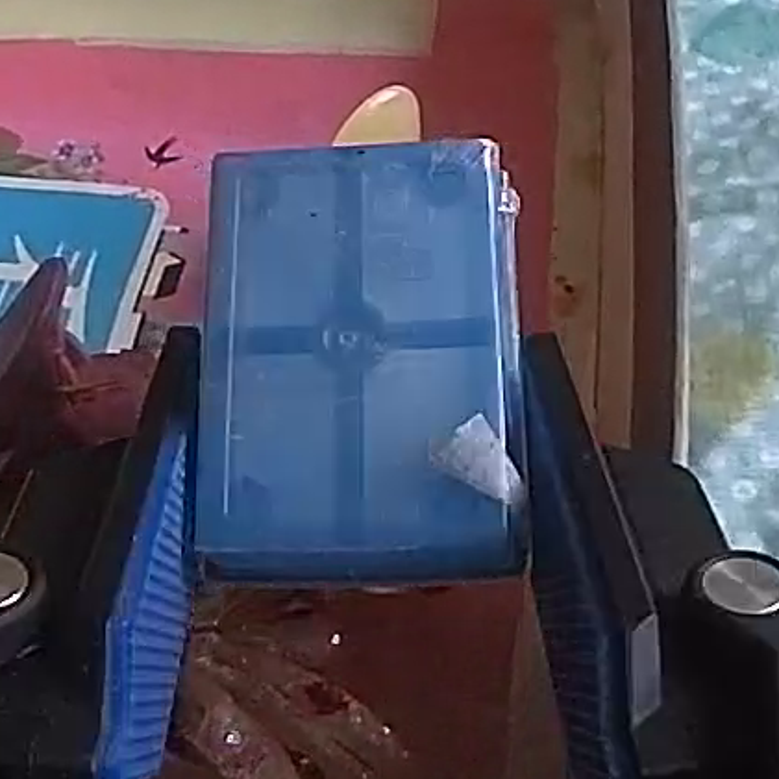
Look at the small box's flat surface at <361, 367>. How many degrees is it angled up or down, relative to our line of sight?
15° up
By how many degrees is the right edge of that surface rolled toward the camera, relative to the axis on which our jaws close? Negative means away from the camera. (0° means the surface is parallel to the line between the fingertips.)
8
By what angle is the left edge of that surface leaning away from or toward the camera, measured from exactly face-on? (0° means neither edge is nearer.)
8° away
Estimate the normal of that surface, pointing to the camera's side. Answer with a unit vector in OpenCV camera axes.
(-0.12, -0.24, -0.96)
